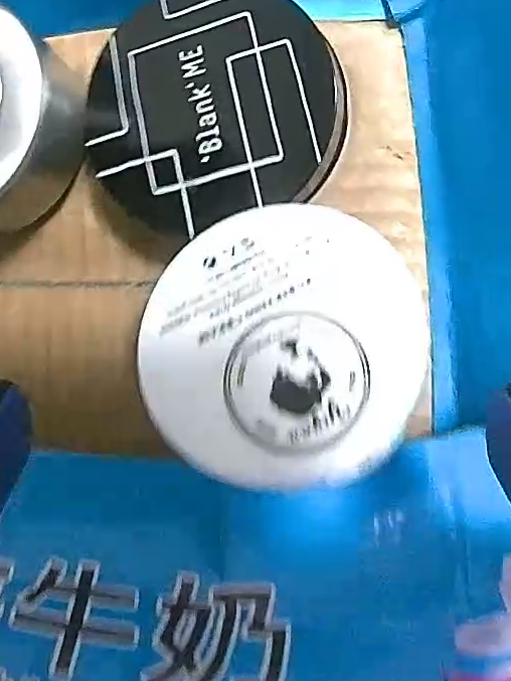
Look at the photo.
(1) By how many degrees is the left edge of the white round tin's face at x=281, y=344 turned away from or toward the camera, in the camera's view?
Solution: away from the camera by 8 degrees
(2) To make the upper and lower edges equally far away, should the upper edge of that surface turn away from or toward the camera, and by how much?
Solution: turn it away from the camera by 7 degrees
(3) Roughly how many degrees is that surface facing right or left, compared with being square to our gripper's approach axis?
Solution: left by 11 degrees
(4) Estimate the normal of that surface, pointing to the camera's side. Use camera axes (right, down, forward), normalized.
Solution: x=-0.17, y=0.11, z=-0.98
